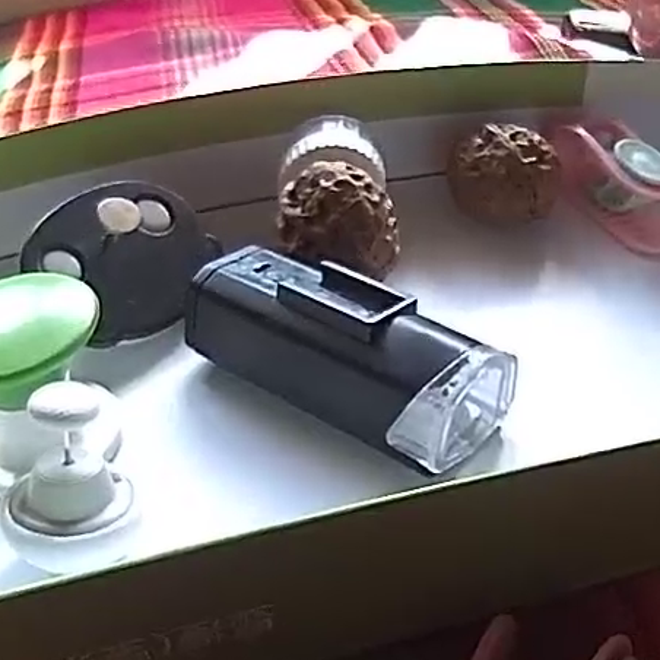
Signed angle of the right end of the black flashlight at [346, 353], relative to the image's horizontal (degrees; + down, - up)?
25
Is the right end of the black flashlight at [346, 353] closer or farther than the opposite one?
closer
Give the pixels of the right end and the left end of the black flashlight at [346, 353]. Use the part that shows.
[500, 428] and [190, 280]
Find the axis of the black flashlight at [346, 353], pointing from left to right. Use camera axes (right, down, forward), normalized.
[0.77, 0.37, -0.52]
